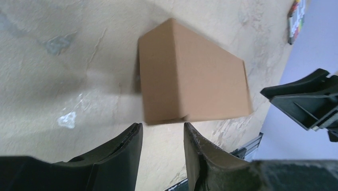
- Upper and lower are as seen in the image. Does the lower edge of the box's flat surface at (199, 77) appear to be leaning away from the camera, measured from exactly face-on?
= nope
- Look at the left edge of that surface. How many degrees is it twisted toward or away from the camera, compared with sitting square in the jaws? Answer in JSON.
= {"direction": "toward", "degrees": 47}
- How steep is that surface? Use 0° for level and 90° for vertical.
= 28 degrees
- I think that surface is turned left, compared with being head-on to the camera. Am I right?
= nope
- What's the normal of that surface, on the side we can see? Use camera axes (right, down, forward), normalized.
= [0.73, -0.16, -0.67]
